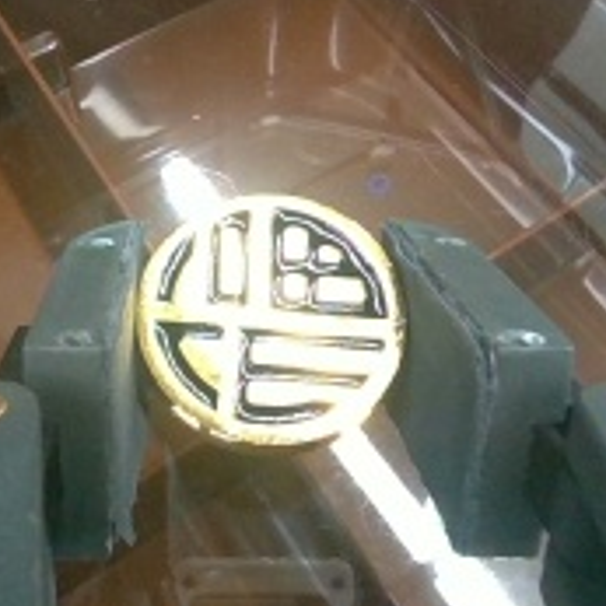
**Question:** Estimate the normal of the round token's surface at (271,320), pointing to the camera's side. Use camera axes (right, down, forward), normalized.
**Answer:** [0.06, -0.29, -0.96]

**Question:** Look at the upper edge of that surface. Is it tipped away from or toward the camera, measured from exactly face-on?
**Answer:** away

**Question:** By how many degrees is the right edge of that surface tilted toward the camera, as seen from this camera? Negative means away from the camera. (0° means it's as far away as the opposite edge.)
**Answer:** -1

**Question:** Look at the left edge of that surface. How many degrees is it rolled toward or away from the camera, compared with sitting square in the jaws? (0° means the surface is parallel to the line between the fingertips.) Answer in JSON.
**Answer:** {"direction": "away", "degrees": 4}

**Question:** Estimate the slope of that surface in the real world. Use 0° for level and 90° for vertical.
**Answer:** 7°

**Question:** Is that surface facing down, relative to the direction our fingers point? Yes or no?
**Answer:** no

